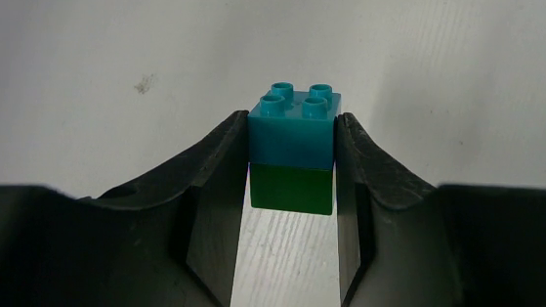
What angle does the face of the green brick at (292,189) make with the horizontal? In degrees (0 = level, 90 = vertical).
28 degrees
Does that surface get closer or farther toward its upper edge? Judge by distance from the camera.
closer
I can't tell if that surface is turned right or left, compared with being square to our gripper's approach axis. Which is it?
left
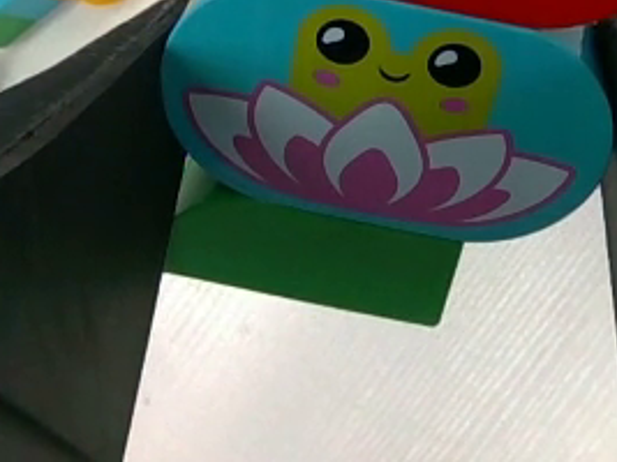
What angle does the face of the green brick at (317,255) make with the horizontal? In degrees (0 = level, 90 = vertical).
21 degrees
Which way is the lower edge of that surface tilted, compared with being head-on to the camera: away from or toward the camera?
away
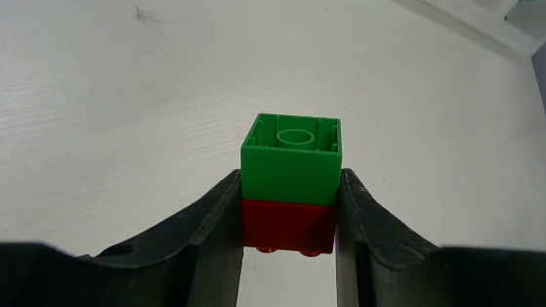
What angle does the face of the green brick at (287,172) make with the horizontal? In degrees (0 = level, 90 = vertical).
47 degrees
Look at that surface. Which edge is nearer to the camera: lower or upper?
upper
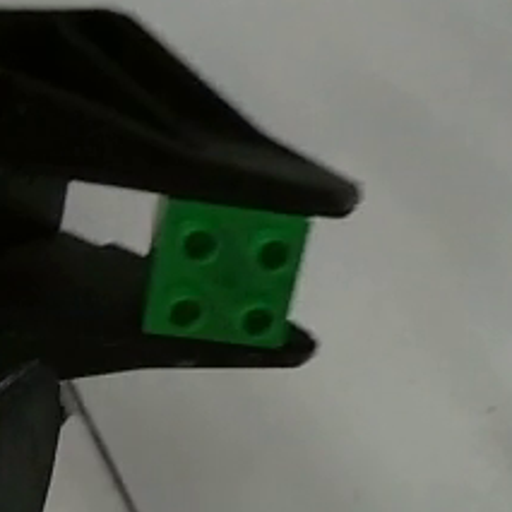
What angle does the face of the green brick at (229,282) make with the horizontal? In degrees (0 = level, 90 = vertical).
58 degrees
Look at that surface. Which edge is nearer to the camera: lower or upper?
upper
